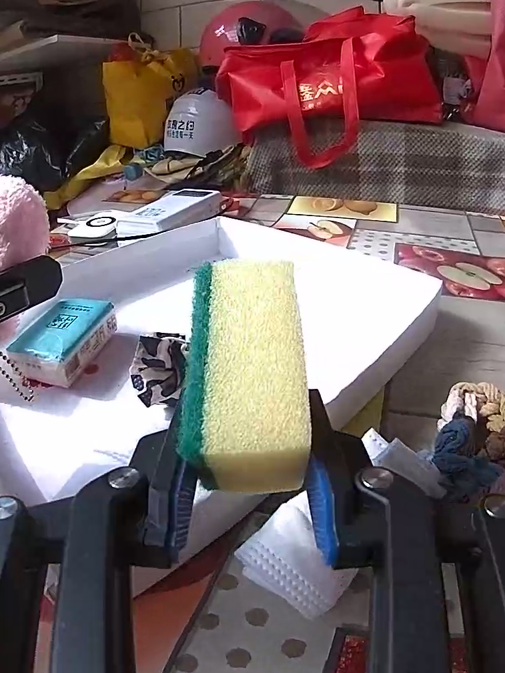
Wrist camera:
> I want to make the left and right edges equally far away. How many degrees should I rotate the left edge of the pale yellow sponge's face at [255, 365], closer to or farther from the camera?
turn it 1 degree closer to the camera
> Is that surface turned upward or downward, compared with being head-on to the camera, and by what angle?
30 degrees up
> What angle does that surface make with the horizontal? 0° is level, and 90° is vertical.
22 degrees
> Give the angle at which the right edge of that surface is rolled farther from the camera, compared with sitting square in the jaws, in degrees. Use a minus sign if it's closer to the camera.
-2
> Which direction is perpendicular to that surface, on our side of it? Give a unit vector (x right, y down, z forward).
[-0.02, -0.56, -0.83]
